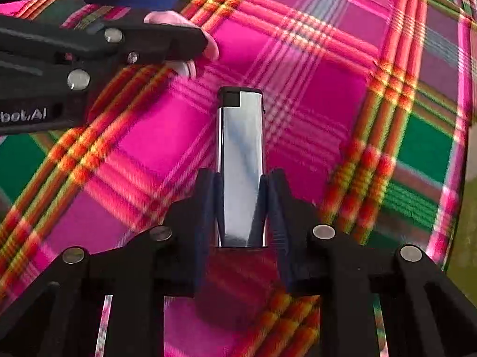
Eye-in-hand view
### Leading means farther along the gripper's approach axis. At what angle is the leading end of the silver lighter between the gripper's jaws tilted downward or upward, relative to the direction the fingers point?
45 degrees upward.

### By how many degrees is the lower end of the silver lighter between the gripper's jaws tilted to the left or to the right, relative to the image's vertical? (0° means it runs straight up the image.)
1 degree to the right.

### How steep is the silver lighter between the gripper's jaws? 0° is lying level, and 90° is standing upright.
1 degree.

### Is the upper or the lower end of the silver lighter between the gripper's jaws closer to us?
The lower end.

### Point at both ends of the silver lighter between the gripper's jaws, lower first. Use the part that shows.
<242, 248> and <239, 86>

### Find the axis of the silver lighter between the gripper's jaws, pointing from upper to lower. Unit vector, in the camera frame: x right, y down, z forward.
[0.01, 0.96, -0.28]

